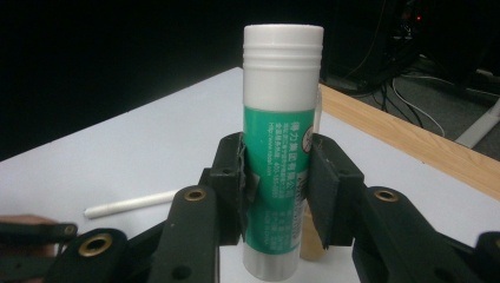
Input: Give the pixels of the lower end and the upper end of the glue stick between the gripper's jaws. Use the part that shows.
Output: [274, 280] and [284, 25]
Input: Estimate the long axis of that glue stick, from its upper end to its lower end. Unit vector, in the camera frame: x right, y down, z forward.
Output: (0.00, 0.95, 0.31)
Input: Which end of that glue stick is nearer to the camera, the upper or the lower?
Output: upper
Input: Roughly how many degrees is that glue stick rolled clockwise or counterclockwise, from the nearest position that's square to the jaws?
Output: 0 deg
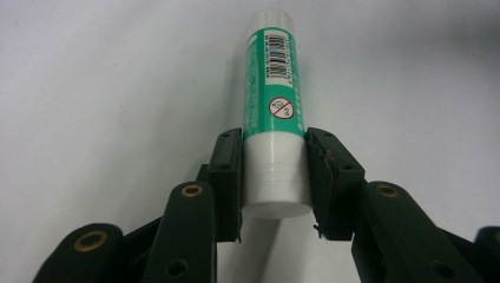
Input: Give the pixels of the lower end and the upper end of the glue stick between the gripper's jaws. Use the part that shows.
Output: [278, 218] and [268, 10]
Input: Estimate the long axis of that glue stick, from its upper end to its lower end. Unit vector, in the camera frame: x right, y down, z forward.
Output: (0.00, 0.89, -0.47)
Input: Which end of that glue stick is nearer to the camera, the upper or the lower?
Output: lower
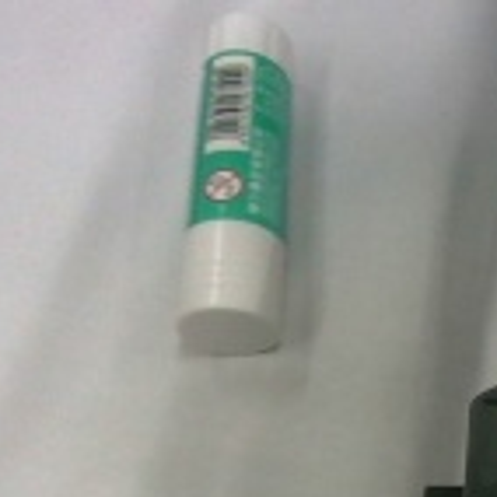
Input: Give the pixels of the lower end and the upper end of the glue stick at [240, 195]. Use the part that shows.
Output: [225, 357] and [256, 17]
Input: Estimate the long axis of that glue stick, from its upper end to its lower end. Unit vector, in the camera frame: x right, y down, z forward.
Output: (-0.10, 0.84, -0.54)
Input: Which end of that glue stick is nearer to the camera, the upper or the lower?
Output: lower
